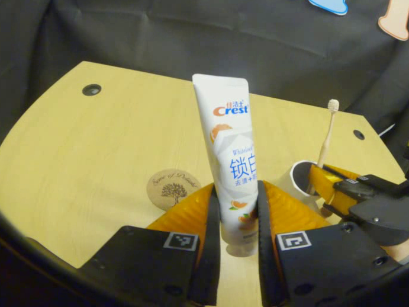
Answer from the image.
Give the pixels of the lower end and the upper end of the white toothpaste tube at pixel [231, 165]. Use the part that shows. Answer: [243, 256] and [222, 71]
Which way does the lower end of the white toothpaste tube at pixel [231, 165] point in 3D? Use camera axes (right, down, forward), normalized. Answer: (0.11, 0.95, 0.31)
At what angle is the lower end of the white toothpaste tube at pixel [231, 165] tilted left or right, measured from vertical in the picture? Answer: Right by 7 deg
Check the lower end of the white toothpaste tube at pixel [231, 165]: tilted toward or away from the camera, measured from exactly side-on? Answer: Away from the camera
